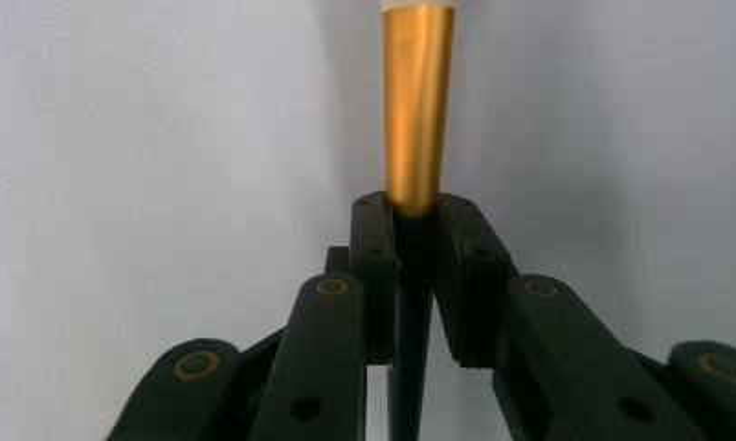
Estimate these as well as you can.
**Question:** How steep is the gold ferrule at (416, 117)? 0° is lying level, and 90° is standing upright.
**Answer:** 5°

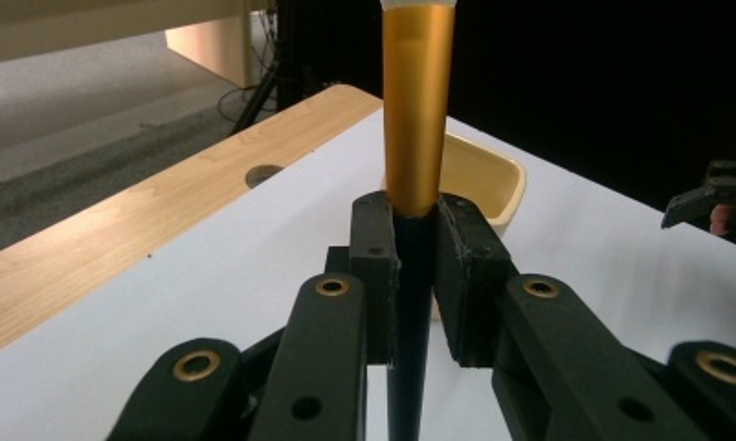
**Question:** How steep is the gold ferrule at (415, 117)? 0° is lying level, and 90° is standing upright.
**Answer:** 73°

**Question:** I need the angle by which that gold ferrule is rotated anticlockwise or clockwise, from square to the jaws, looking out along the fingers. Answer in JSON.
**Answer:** {"direction": "clockwise", "degrees": 1}

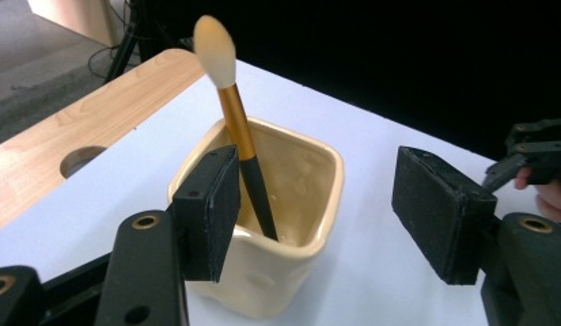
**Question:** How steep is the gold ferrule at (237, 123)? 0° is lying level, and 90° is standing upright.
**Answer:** 62°

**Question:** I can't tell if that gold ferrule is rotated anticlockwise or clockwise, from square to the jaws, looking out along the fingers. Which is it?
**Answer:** anticlockwise

